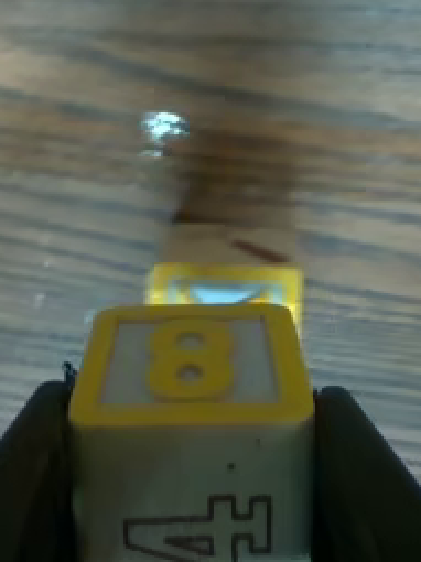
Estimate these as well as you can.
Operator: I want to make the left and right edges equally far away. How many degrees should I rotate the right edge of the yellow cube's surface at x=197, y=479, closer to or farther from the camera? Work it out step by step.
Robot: Normal (right, down, forward): [0.02, 0.21, -0.98]
Result: Turn it 1° closer to the camera.
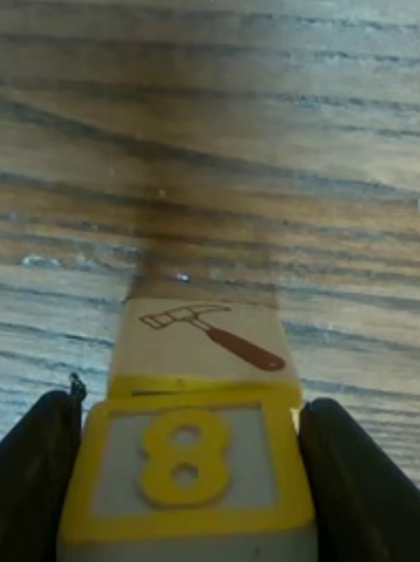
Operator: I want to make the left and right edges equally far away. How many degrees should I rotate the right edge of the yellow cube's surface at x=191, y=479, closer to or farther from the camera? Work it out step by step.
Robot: Normal (right, down, forward): [0.00, -0.86, -0.52]
Result: Turn it 1° farther from the camera.
